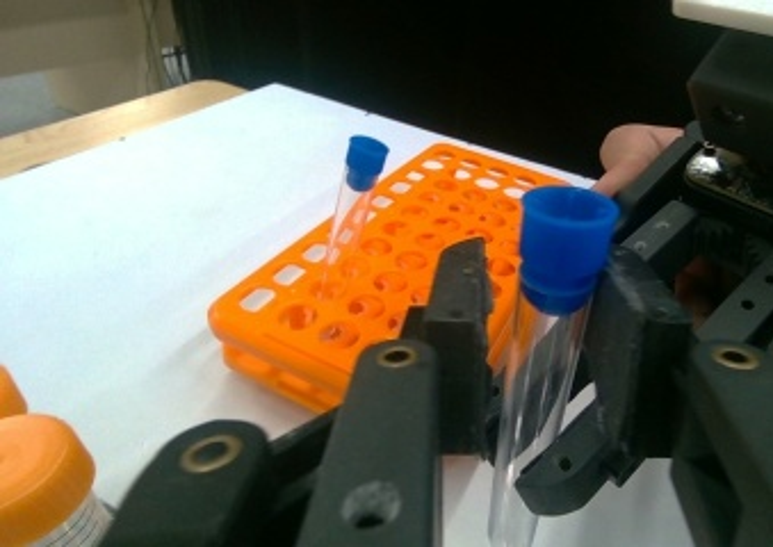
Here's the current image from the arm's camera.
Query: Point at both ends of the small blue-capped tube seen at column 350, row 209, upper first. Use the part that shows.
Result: column 372, row 138 and column 329, row 280
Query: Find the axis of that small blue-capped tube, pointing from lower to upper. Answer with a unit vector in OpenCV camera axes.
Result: x=0.27, y=-0.70, z=-0.66
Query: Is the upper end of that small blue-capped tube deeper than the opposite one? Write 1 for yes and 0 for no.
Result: 0
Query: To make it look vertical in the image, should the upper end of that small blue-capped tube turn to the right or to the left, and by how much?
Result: Turn it to the left by 17 deg.
